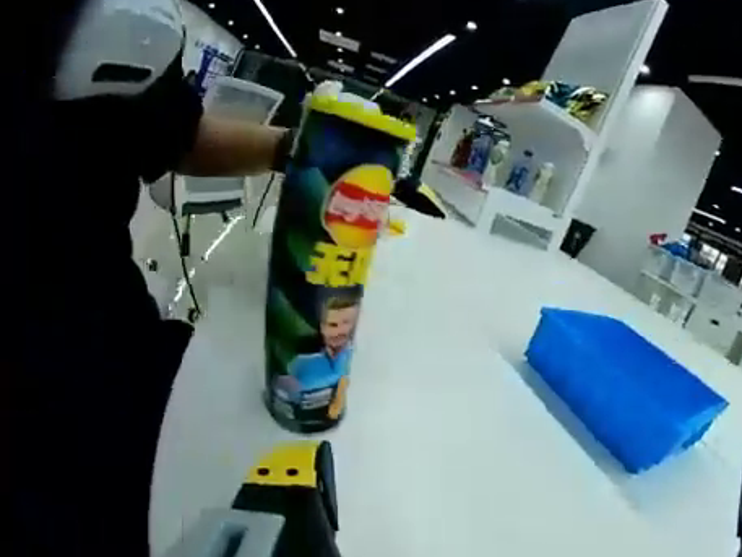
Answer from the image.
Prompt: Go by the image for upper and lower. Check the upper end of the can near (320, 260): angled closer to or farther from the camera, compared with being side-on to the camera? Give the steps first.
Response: Ends: upper (368, 94); lower (307, 433)
Axis, lower to upper (right, down, forward): (0.22, -0.90, -0.39)
Result: Closer.

